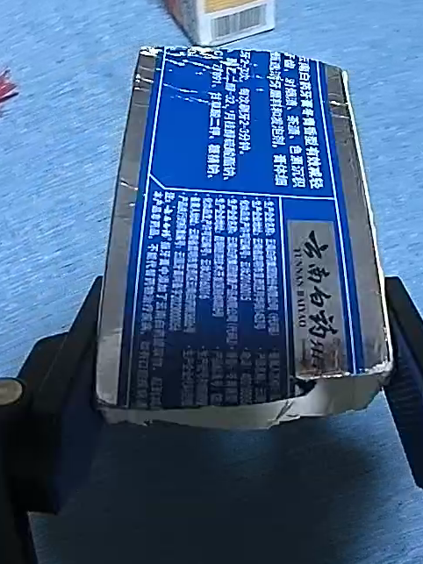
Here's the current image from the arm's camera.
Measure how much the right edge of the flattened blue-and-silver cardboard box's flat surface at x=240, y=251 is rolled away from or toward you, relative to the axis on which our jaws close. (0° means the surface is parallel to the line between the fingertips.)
Away by 5 deg
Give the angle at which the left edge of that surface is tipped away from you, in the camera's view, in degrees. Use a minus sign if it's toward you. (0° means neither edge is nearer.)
-7
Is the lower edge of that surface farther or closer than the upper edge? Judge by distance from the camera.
Closer
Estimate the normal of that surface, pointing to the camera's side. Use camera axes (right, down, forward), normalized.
x=0.06, y=-0.40, z=-0.92
